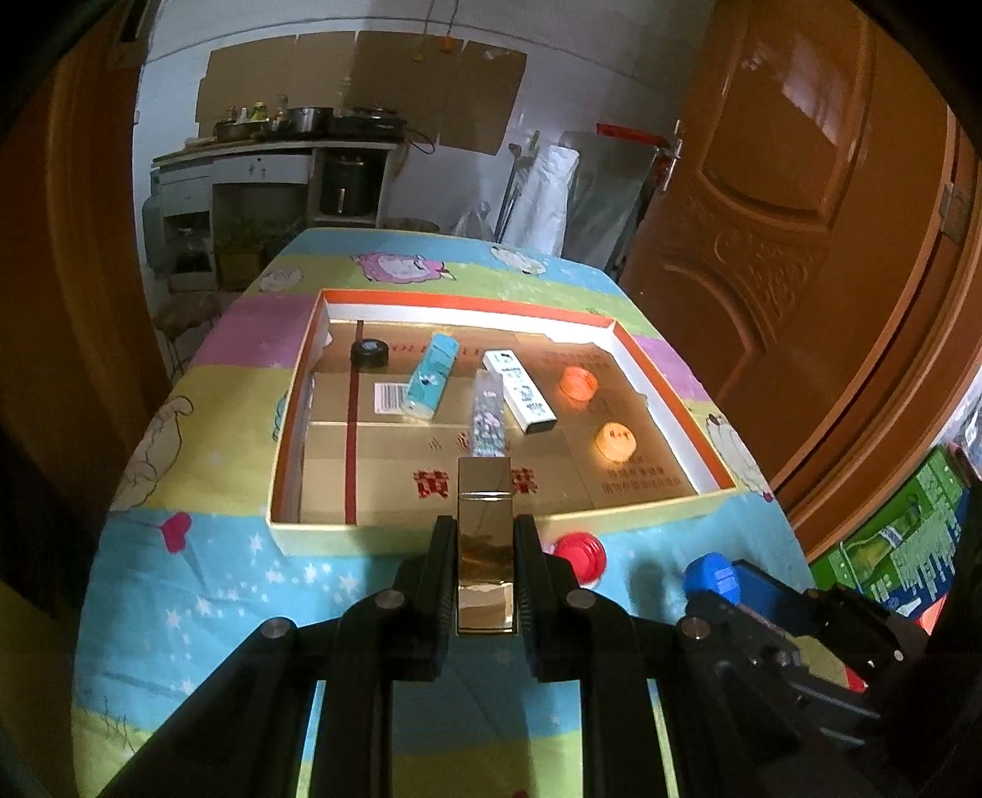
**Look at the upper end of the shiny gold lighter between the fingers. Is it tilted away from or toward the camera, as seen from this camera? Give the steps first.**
Ends: upper (482, 455); lower (488, 634)
Axis, lower to upper (right, down, forward): x=-0.04, y=-0.86, z=0.51
Result: away

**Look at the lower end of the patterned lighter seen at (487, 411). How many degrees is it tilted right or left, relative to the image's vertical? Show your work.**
Ends: lower (486, 457); upper (489, 366)
Result: 2 deg left

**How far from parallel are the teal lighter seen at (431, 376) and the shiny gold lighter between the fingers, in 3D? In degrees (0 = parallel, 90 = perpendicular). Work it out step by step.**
Ends: lower (416, 416); upper (448, 335)
Axis, upper to lower (right, down, forward): x=-0.13, y=0.67, z=-0.73
Other ends: upper (482, 455); lower (488, 634)
Other axis, lower to upper: x=-0.04, y=-0.86, z=0.51
Result: 19 deg

